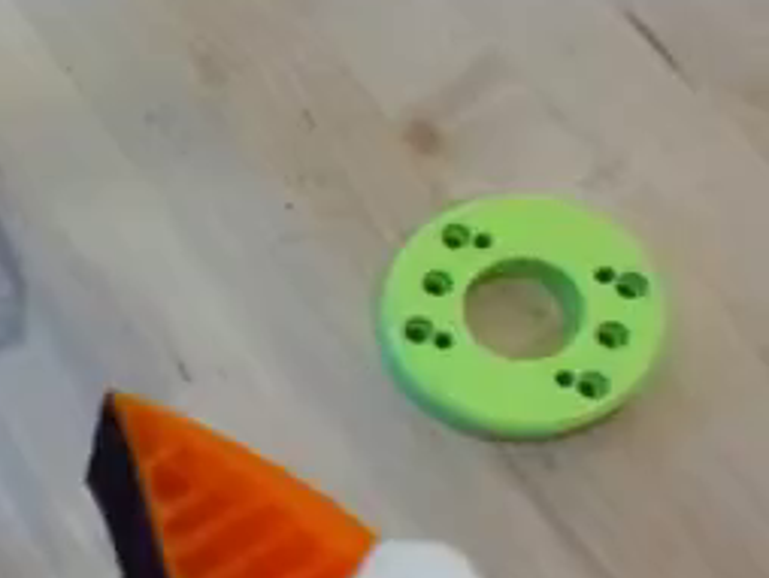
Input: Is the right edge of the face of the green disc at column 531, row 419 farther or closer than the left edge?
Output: farther
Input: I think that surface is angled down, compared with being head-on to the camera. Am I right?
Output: no
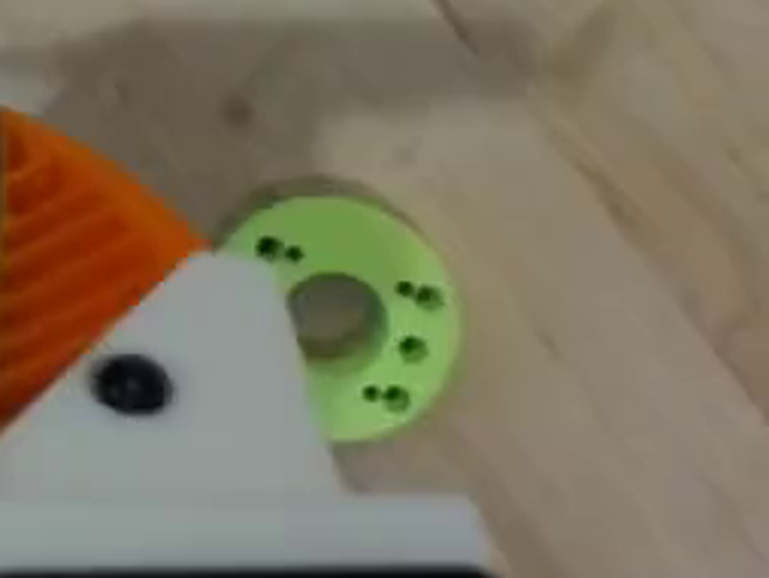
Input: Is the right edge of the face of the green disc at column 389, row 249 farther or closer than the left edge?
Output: farther
